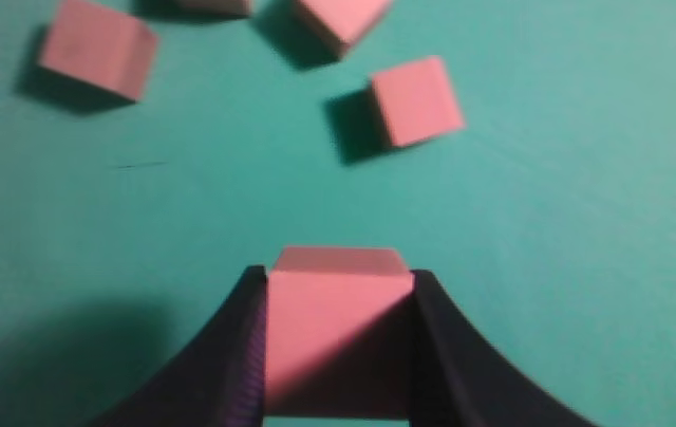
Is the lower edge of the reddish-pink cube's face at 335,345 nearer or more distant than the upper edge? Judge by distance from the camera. More distant.
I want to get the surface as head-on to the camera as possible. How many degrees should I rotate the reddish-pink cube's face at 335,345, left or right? Turn it left by 1 degree.
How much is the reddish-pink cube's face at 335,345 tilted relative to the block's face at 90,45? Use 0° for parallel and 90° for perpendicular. 5 degrees.
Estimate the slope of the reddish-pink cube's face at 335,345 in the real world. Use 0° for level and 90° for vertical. 6 degrees.
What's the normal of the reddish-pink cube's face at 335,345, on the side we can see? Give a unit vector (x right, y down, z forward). (0.03, 0.13, -0.99)
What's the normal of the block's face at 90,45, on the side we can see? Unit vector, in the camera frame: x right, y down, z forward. (0.02, 0.04, -1.00)
